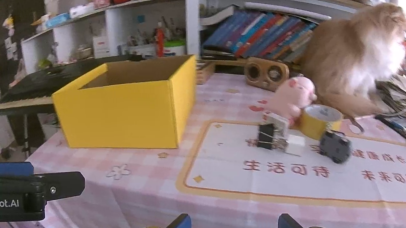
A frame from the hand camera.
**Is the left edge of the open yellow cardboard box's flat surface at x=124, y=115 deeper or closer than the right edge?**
Deeper.

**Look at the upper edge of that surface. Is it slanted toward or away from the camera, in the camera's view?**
Toward the camera.

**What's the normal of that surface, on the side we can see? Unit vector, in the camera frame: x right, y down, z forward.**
(-0.12, 0.43, -0.89)

